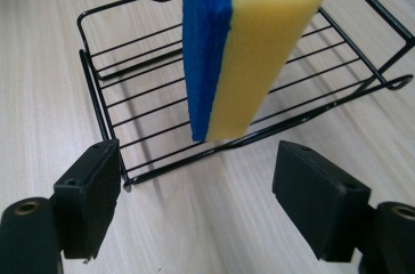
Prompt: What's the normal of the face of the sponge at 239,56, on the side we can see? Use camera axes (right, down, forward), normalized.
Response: (0.18, 0.88, -0.44)

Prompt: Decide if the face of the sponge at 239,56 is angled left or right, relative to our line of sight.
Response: right

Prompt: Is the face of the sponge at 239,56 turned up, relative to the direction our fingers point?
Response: no

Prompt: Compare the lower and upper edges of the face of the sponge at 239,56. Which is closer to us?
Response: upper

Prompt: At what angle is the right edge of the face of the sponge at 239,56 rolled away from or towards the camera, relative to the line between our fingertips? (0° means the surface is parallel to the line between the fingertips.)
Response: 7 degrees away

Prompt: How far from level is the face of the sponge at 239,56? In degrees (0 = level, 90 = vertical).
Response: 86 degrees

